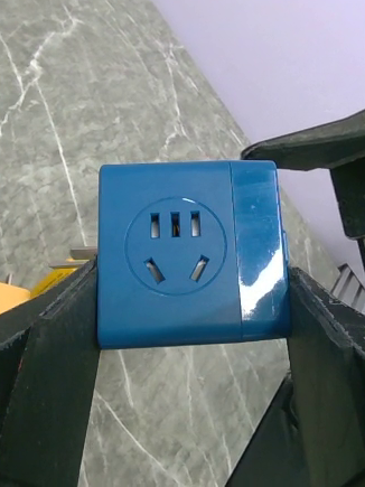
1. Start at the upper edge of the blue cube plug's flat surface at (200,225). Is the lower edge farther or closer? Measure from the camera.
Closer
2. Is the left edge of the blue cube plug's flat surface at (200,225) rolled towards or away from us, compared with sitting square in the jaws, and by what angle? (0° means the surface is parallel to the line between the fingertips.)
3 degrees towards us
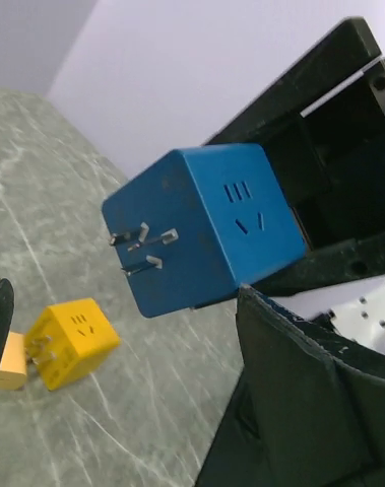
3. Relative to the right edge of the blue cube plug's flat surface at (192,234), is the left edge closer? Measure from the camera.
No
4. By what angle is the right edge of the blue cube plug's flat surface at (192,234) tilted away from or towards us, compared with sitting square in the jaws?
41 degrees towards us
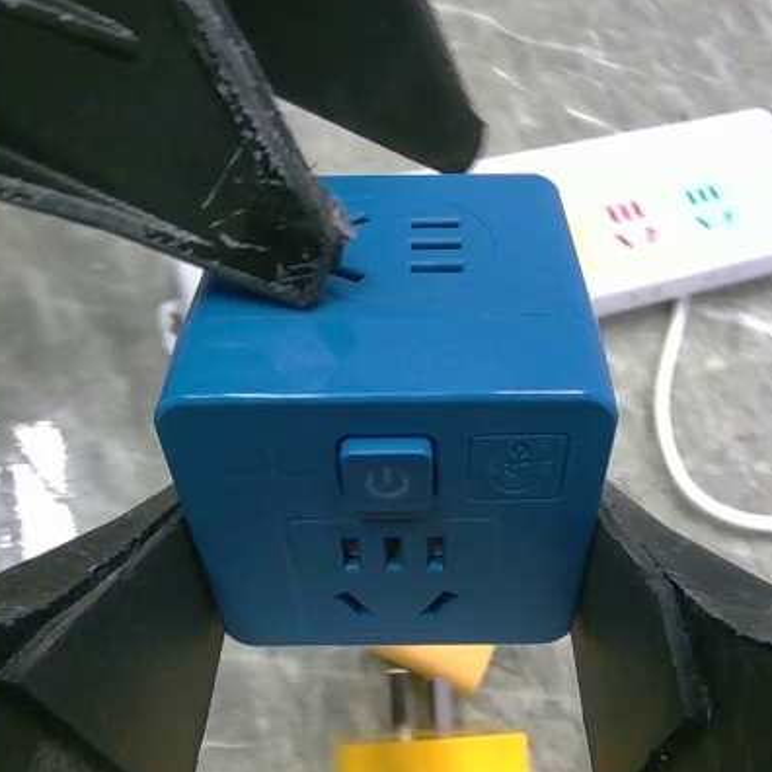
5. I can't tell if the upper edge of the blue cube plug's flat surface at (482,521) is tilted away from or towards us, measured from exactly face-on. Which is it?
Towards us
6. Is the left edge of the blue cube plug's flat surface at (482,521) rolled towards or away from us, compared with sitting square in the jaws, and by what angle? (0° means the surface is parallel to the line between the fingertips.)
0 degrees
